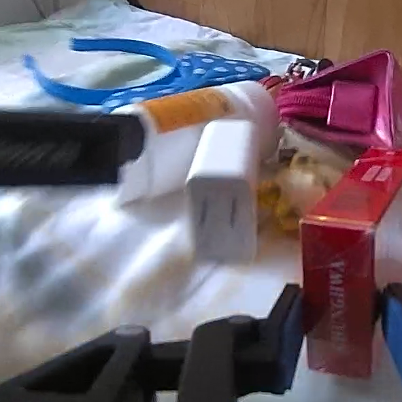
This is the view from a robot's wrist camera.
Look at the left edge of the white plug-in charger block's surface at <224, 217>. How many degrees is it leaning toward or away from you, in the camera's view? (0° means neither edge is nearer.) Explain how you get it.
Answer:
Normal (right, down, forward): (-0.16, 0.50, -0.85)
Result: 8° away from me.
